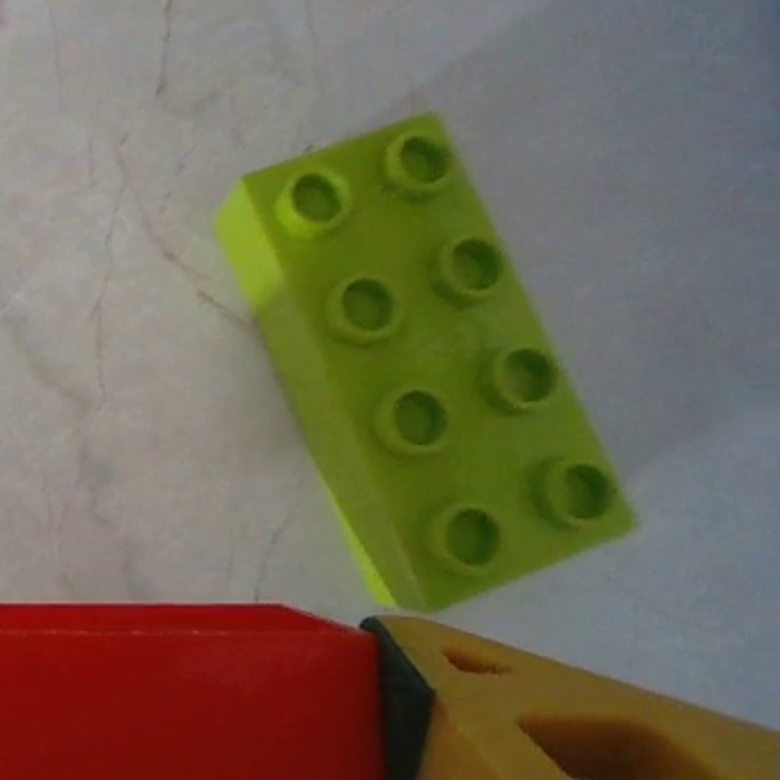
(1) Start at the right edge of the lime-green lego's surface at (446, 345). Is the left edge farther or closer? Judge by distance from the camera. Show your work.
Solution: Normal (right, down, forward): x=0.39, y=-0.16, z=-0.91
Result: closer
